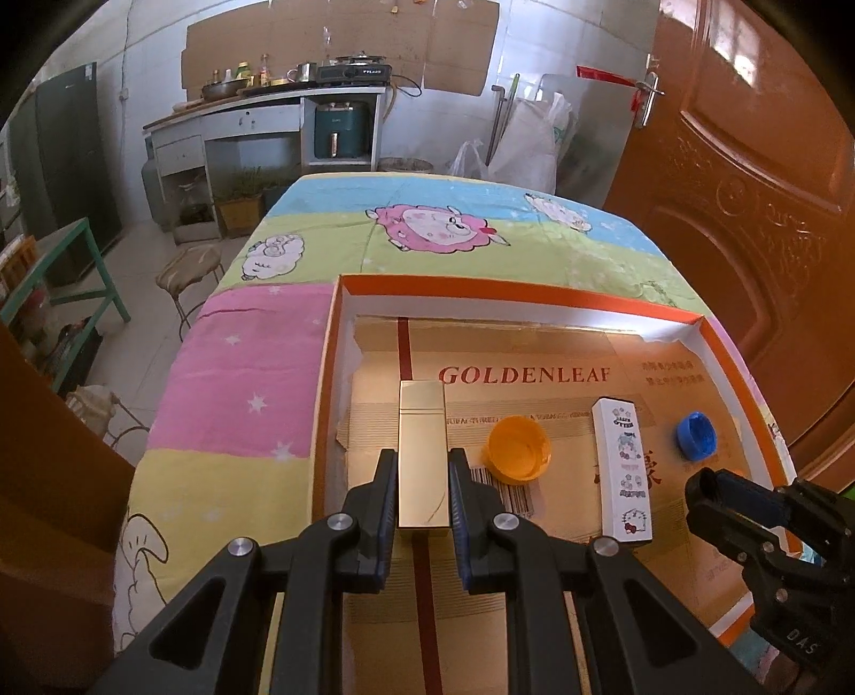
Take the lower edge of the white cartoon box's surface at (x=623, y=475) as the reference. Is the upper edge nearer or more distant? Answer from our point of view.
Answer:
more distant
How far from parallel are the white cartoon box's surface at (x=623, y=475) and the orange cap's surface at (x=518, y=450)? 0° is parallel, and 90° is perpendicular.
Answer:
14 degrees
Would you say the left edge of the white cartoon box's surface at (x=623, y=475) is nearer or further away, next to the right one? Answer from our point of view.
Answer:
nearer
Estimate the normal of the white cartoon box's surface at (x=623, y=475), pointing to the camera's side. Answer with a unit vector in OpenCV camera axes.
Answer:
[0.10, -0.65, -0.75]
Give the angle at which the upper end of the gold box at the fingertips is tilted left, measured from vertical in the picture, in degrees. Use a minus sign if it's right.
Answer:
2
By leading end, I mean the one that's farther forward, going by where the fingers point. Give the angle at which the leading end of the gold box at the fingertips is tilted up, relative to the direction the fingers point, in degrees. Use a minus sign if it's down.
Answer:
41
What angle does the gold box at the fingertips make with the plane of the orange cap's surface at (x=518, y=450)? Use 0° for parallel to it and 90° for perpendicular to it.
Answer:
11 degrees
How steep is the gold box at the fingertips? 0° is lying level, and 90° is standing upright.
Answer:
6 degrees
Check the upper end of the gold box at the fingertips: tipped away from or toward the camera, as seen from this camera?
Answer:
away
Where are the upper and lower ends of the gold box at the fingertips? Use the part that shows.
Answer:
(x=420, y=380) and (x=425, y=529)
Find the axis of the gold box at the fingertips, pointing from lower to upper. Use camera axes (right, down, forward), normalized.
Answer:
[-0.04, -0.79, 0.61]
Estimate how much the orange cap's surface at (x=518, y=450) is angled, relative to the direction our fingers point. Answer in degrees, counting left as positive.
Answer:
-8
